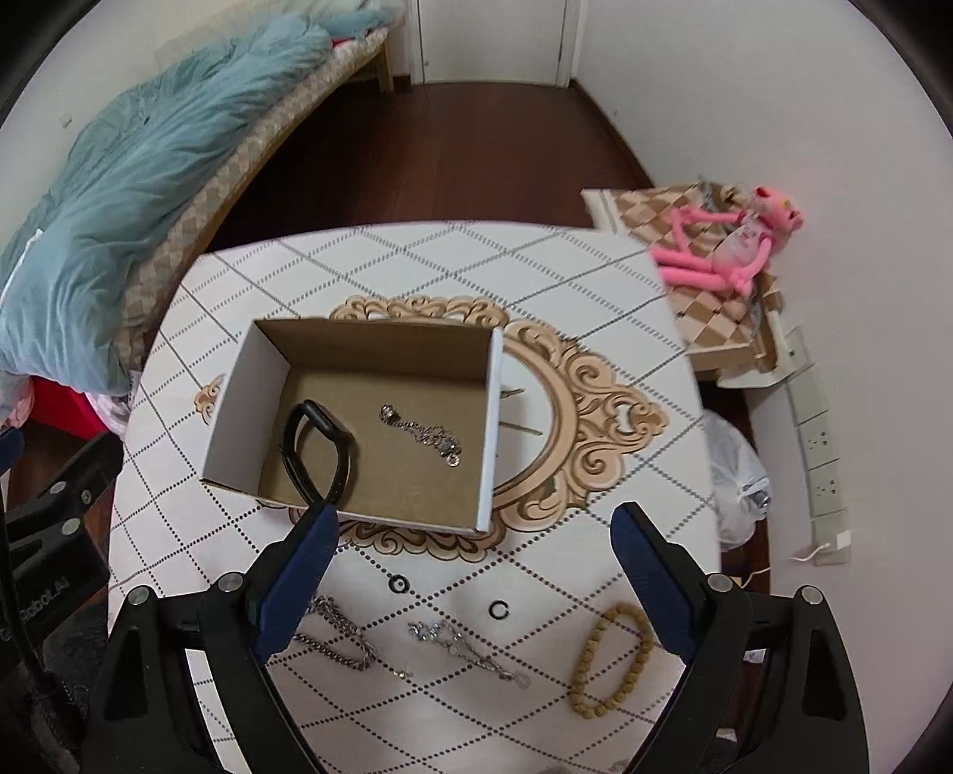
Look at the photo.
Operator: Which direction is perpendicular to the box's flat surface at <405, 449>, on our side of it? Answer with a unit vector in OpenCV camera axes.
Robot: x=0.01, y=-0.42, z=-0.91
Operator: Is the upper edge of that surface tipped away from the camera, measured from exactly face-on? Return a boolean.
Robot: True
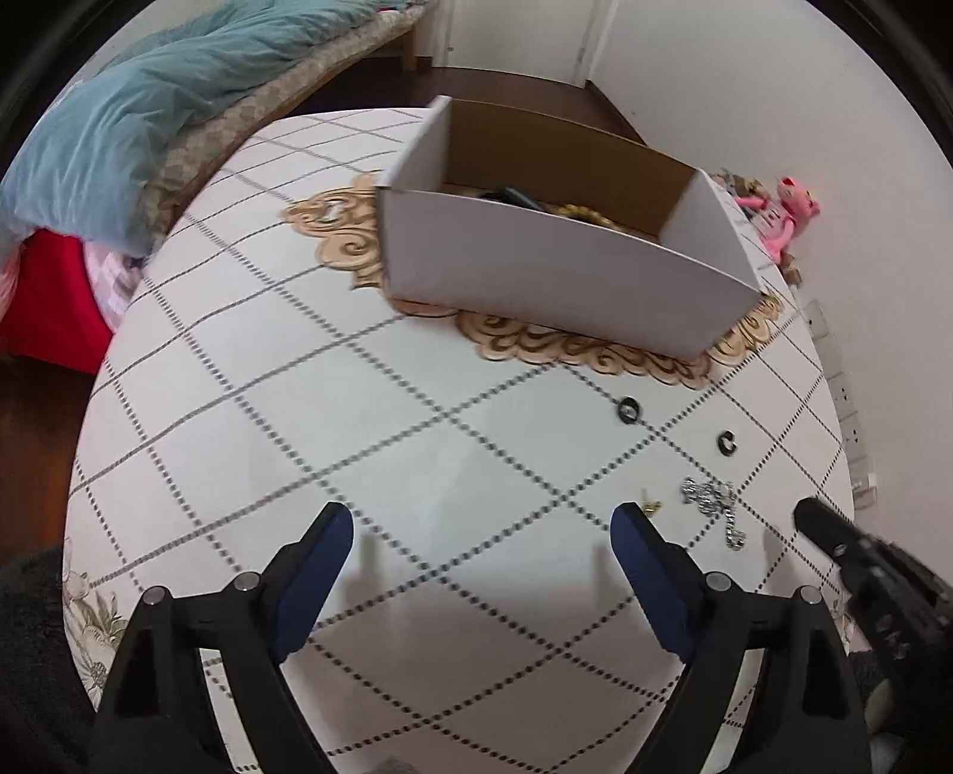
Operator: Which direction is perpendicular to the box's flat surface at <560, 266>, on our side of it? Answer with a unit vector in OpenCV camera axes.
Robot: x=-0.14, y=0.89, z=-0.44
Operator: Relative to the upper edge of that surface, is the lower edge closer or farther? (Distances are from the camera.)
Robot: Farther
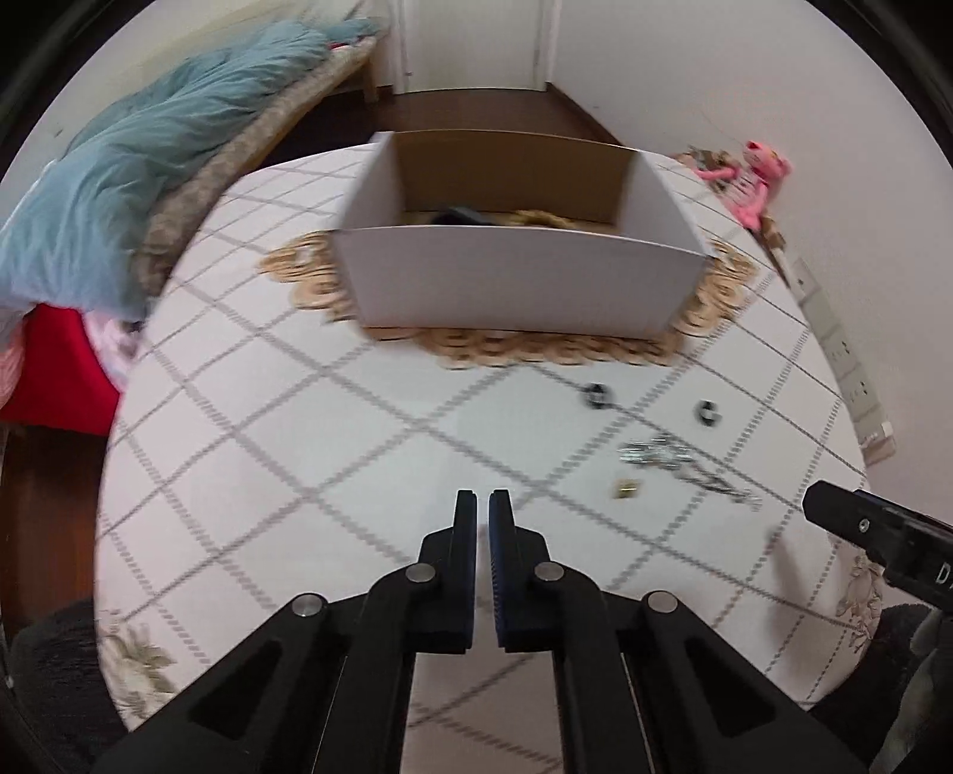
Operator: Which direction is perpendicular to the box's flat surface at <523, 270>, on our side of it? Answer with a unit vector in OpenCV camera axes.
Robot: x=-0.02, y=0.88, z=-0.48
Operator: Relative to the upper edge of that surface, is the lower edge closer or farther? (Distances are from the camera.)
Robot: Farther
